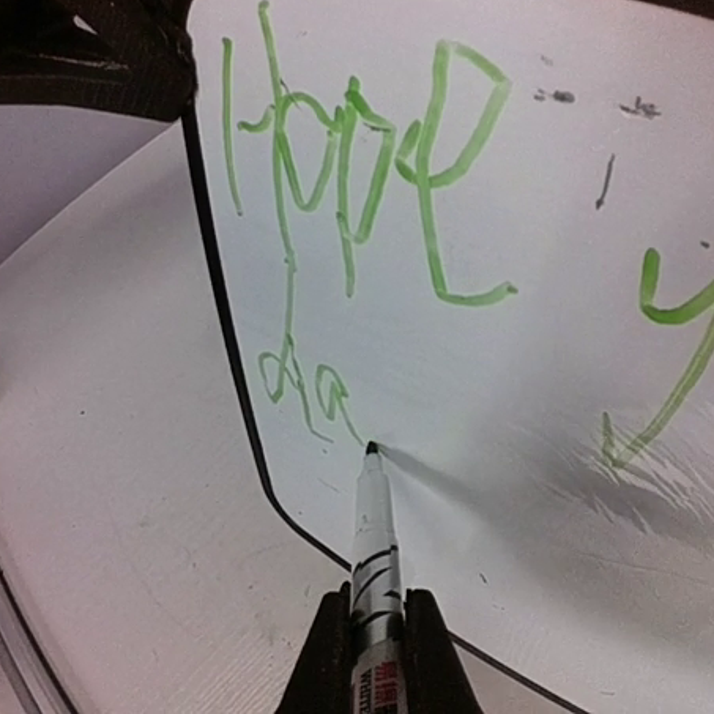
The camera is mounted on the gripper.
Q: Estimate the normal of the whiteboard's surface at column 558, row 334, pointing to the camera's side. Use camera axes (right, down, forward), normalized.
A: [-0.63, 0.52, -0.58]
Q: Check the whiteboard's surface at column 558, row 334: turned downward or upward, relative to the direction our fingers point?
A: Downward.
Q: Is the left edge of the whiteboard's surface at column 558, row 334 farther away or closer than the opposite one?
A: Farther away.
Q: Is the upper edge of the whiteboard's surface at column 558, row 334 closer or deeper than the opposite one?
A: Closer.
